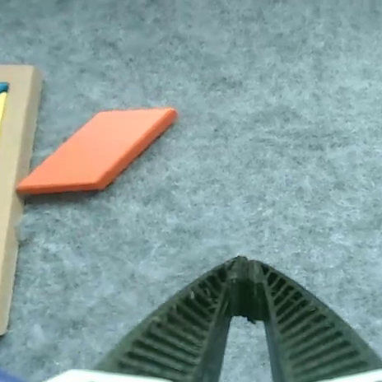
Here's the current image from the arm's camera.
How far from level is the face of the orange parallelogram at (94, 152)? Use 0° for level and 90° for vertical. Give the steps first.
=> Normal (right, down, forward): x=-0.18, y=-0.31, z=-0.93
Up: x=-0.16, y=-0.31, z=-0.94
Result: 1 degree
